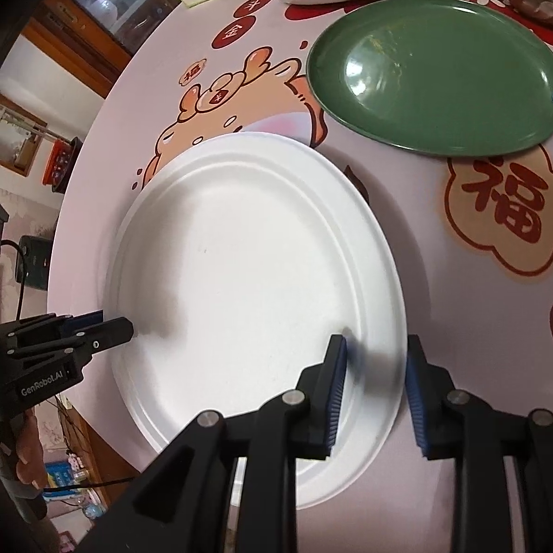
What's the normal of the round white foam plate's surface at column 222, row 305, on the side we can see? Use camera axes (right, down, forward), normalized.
x=-0.46, y=-0.07, z=-0.88

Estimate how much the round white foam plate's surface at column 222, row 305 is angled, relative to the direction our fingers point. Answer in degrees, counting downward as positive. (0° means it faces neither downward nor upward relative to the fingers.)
-20

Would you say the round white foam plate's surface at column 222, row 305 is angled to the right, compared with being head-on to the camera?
No

